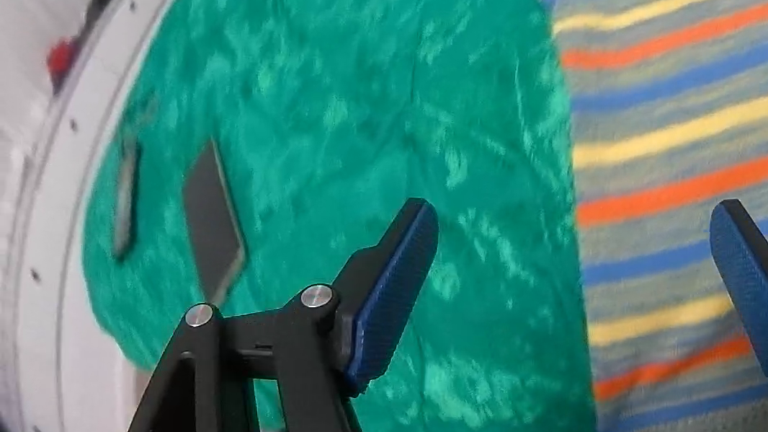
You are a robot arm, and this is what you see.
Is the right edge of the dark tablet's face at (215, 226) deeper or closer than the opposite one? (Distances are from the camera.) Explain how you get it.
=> Normal (right, down, forward): (-0.63, -0.24, -0.74)
Result: closer
